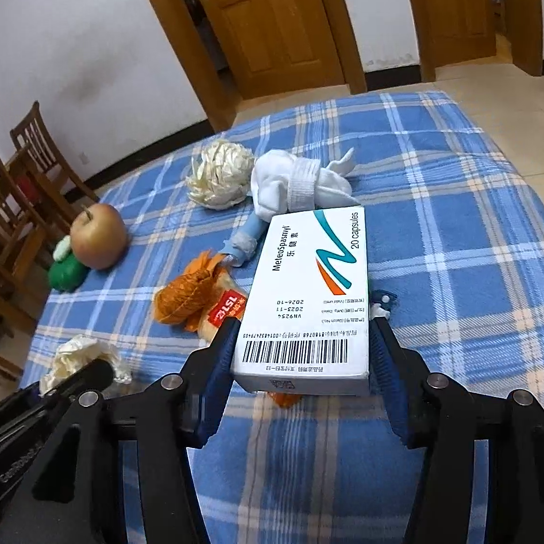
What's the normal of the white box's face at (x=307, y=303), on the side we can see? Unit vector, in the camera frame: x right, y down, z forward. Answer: x=-0.26, y=-0.62, z=-0.74
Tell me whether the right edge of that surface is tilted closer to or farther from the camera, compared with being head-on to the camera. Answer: Closer.
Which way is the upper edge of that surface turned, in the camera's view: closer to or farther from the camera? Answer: Farther.
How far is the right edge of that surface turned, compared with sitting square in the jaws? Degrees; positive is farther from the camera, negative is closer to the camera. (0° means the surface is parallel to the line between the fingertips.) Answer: -10
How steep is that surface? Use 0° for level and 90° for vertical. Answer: 7 degrees.
